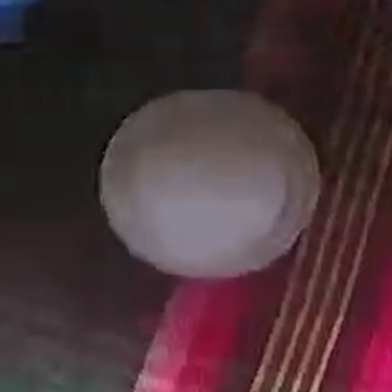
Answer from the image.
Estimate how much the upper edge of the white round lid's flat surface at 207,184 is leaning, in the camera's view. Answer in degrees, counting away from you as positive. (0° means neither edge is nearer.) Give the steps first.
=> Normal (right, down, forward): (-0.13, 0.13, -0.98)
Result: -7
